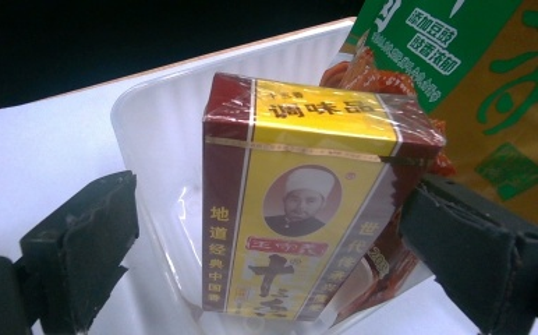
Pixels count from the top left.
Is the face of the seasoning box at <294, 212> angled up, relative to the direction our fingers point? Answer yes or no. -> No
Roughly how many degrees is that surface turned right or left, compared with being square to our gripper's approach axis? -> Left by 4 degrees
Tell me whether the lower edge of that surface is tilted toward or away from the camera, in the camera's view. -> Away from the camera
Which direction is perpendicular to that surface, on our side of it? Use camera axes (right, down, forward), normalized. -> x=0.00, y=0.69, z=-0.73
